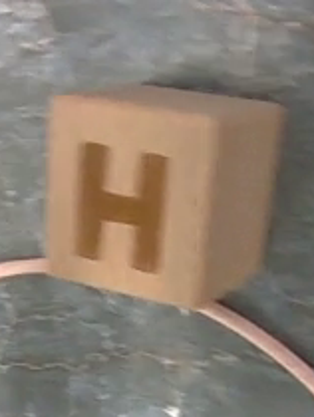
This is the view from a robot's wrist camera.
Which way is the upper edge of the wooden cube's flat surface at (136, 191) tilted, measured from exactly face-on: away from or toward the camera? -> Toward the camera.
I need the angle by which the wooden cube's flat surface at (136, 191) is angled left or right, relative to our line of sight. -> 27 degrees left.
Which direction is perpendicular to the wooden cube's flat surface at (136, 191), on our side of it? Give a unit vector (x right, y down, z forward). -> x=-0.43, y=0.14, z=-0.89
